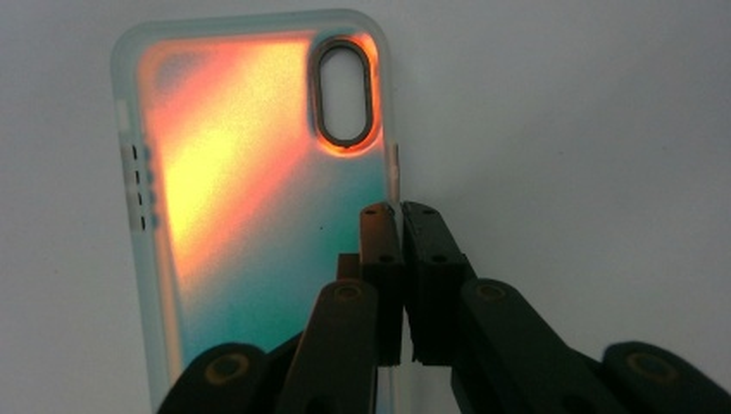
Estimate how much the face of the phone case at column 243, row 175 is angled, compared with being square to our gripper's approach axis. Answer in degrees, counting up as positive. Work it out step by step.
Normal (right, down, forward): x=0.02, y=0.10, z=-0.99
Fingers: x=0.00, y=-0.30, z=0.95
Result: 12
